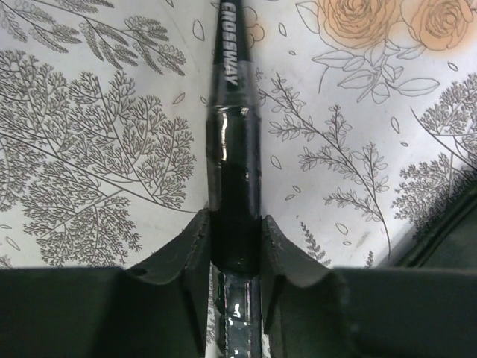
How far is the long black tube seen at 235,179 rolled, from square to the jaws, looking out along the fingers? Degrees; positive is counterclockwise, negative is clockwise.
2
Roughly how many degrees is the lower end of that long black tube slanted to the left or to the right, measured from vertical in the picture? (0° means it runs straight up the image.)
1 degree to the right
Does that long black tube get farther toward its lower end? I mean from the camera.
yes
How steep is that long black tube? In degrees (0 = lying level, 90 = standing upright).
3 degrees
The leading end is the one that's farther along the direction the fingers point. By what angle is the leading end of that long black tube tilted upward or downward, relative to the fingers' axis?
51 degrees upward
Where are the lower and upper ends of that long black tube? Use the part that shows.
238,357 and 231,0
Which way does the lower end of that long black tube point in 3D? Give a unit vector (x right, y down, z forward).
(0.02, 0.99, 0.17)
